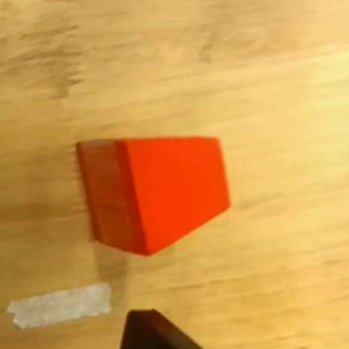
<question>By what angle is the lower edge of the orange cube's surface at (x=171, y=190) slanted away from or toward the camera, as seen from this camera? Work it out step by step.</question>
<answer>Normal (right, down, forward): (0.48, 0.03, -0.88)
Result: 3° away</answer>
